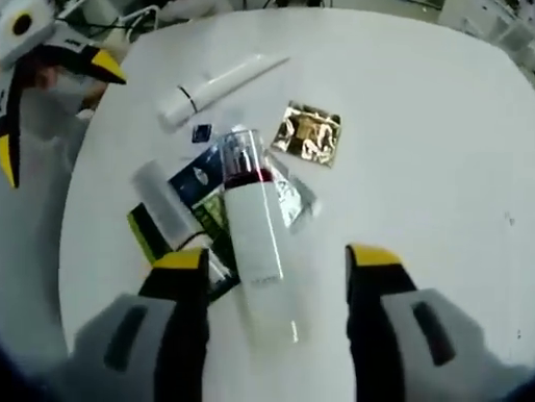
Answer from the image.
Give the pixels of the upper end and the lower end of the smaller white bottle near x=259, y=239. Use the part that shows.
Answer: x=240, y=130 and x=284, y=345
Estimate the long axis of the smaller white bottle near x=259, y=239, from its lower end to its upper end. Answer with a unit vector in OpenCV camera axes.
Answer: [-0.19, -0.95, 0.25]
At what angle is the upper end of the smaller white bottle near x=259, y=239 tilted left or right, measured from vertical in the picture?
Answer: 11° left.
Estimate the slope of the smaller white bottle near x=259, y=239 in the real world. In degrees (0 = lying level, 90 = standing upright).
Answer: 3°.
